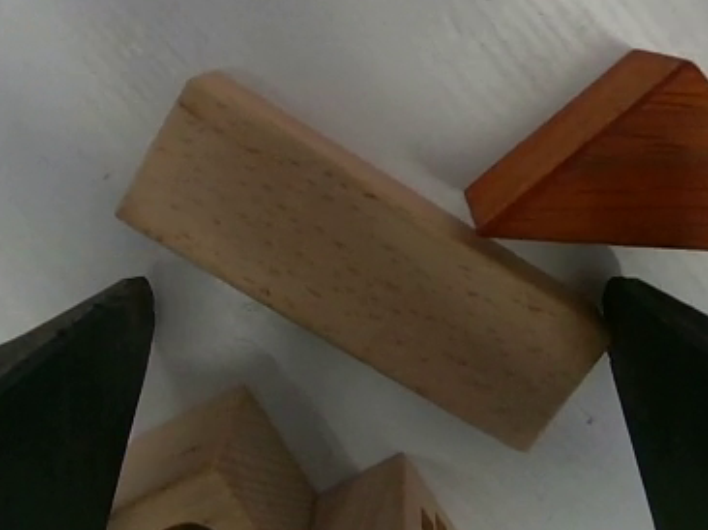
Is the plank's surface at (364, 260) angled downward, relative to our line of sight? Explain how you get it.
Normal (right, down, forward): [-0.06, 0.31, -0.95]
Result: yes
